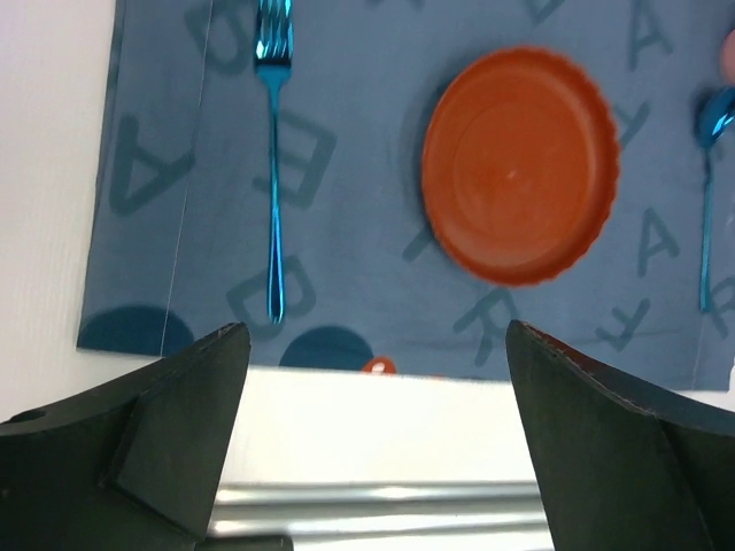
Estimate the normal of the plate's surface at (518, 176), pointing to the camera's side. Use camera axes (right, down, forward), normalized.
(0.27, 0.15, -0.95)
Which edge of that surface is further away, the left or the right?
Right.
